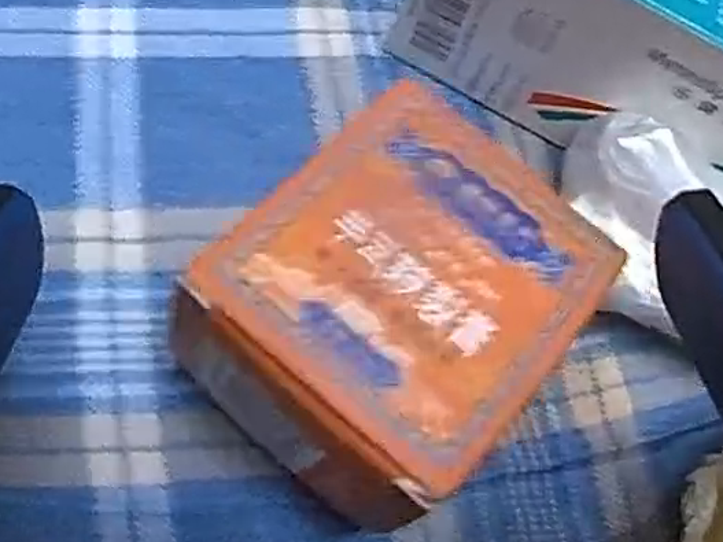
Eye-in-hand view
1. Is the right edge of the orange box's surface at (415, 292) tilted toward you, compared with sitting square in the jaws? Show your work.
Normal (right, down, forward): (0.23, -0.37, -0.90)
Line between the fingertips: (1.00, 0.00, 0.02)
Result: no
